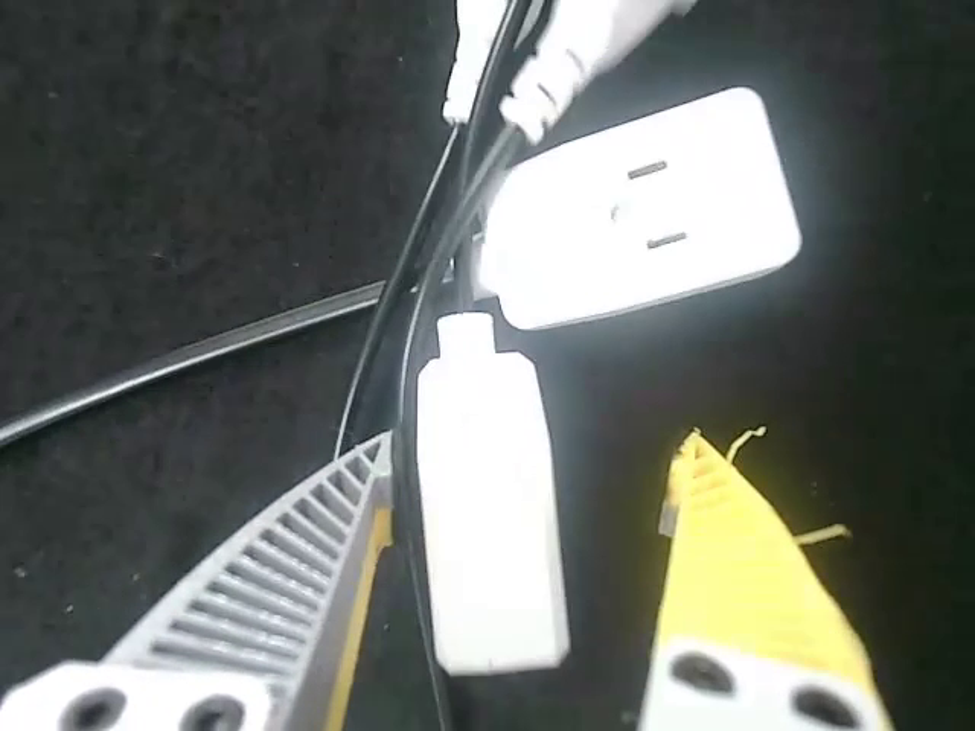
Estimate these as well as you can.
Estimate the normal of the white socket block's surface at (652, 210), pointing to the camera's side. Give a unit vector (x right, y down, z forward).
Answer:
x=-0.12, y=0.06, z=-0.99
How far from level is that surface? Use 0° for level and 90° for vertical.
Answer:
6°
